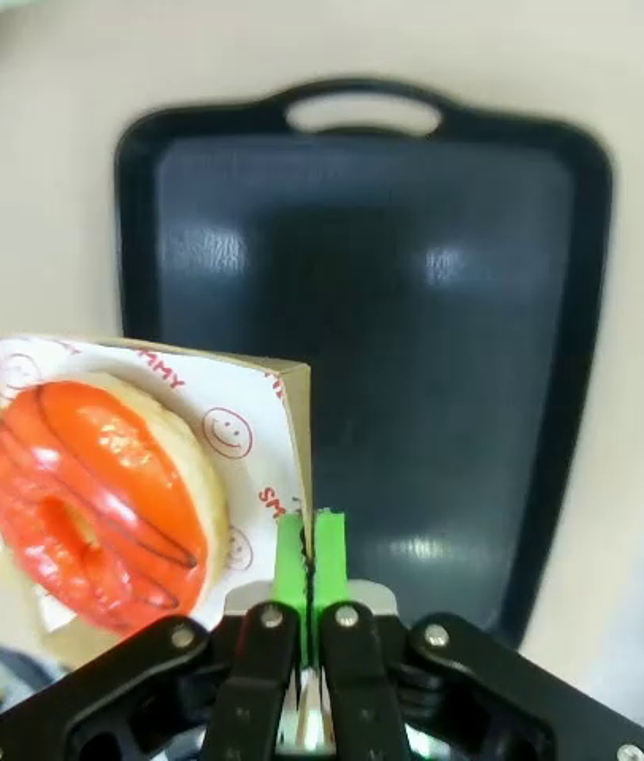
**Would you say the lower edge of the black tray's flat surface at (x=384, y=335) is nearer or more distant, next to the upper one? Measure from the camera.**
More distant

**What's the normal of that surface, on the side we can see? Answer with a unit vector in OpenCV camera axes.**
[-0.10, 0.34, -0.94]

